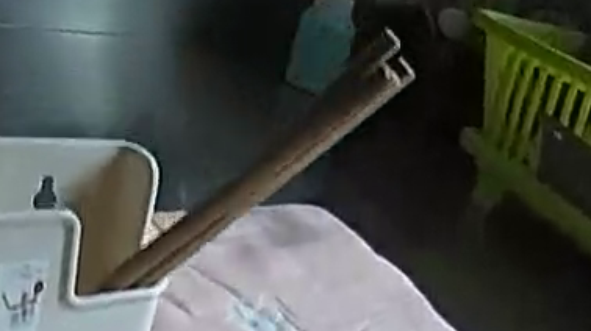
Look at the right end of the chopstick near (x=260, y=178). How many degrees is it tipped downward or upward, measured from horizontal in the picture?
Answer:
upward by 39°
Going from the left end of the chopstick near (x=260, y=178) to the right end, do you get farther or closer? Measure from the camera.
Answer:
closer
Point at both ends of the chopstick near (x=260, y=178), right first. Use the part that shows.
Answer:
(x=410, y=55) and (x=109, y=300)
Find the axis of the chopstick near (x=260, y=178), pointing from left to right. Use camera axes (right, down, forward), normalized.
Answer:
(0.73, -0.59, -0.33)
